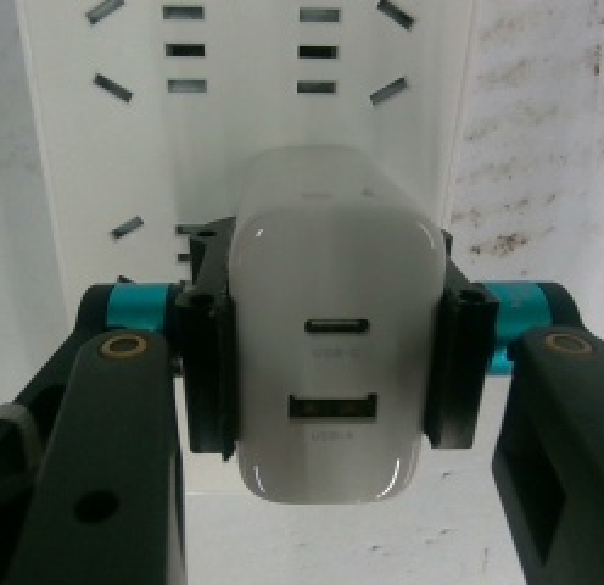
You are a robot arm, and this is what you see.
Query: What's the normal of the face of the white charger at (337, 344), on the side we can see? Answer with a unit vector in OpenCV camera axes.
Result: (0.10, 0.27, -0.96)
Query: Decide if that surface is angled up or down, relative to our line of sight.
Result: Down.
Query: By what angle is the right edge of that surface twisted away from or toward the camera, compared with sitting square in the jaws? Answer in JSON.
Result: {"direction": "away", "degrees": 2}
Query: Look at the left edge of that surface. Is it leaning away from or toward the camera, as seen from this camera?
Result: Toward.
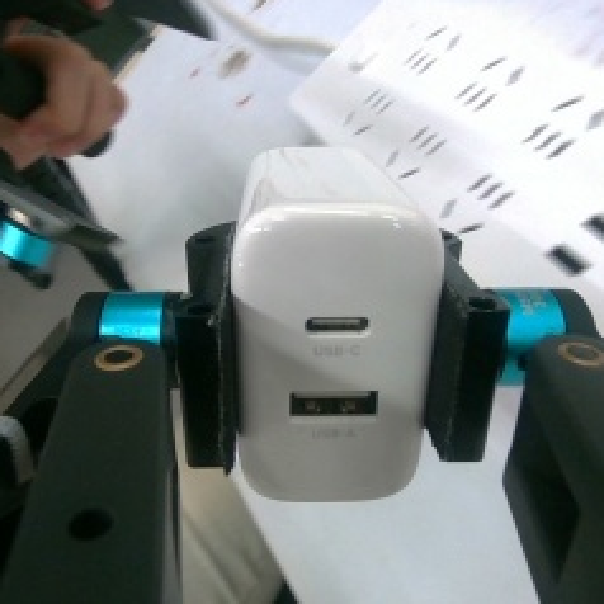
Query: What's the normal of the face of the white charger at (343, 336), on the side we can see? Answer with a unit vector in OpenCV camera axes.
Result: (0.07, 0.42, -0.91)
